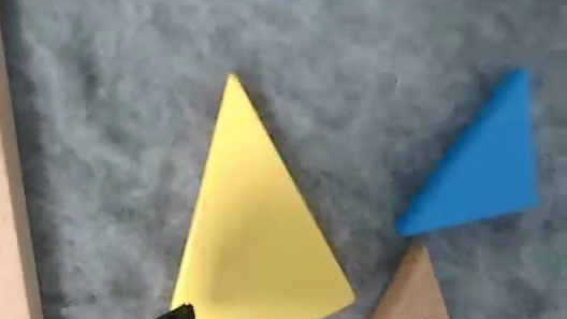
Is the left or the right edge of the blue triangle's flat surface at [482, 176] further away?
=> right
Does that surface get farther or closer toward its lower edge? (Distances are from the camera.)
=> farther
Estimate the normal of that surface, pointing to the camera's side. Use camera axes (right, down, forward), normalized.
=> x=0.11, y=0.16, z=-0.98
